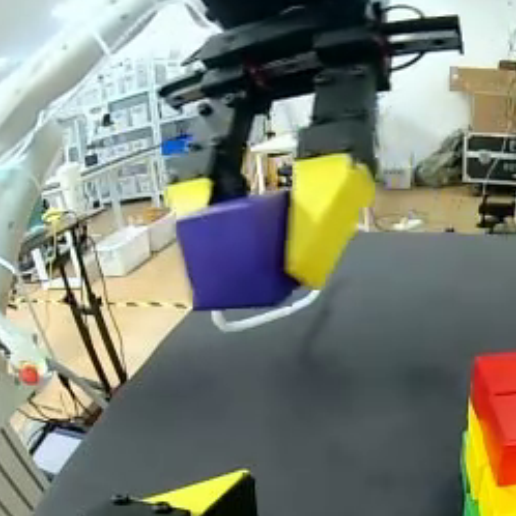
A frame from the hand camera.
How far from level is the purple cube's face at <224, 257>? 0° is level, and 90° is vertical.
80 degrees.
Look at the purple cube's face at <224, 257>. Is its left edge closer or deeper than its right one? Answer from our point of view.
Deeper.
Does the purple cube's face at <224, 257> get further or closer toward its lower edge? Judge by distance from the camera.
Further.
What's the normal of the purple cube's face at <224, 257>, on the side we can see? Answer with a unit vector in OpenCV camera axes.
(-0.41, 0.22, -0.88)
